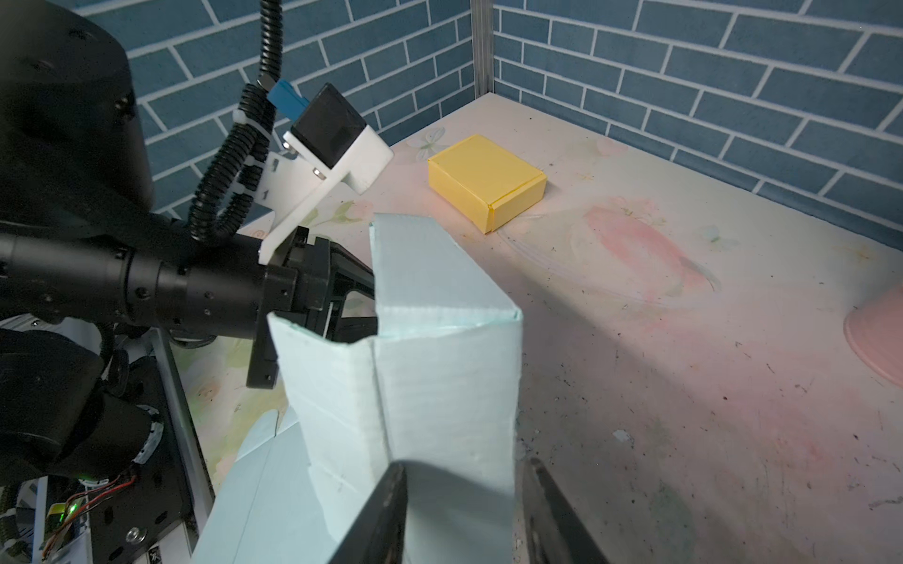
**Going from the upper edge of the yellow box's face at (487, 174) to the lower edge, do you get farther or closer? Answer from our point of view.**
Closer.

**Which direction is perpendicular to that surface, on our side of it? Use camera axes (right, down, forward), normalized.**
[-0.10, -0.62, -0.78]

